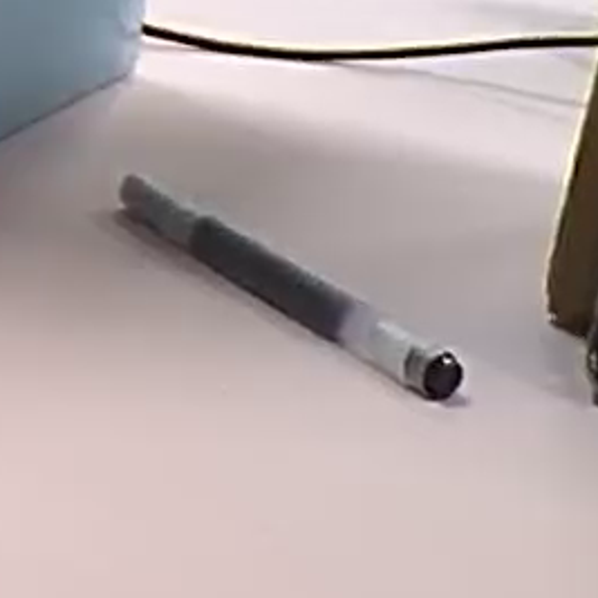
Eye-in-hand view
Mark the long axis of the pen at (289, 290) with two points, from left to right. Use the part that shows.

(119, 188) and (463, 392)

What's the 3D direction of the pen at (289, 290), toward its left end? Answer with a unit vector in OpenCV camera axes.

x=-0.58, y=-0.33, z=0.75

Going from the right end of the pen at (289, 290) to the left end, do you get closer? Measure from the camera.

No

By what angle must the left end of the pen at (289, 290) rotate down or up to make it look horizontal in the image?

Turn it down by 31°

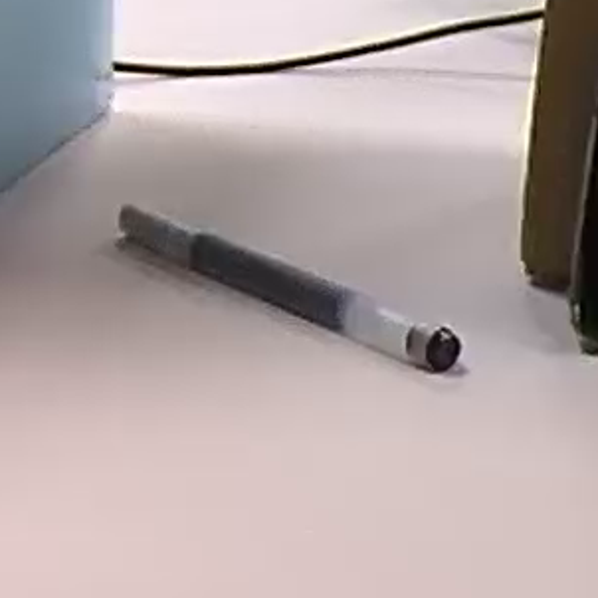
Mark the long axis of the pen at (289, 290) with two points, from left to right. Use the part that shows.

(117, 219) and (464, 361)

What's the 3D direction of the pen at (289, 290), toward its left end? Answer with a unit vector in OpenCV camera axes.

x=-0.64, y=-0.25, z=0.73

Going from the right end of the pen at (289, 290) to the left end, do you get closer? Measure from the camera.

No

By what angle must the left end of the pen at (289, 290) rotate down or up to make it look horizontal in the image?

Turn it down by 22°

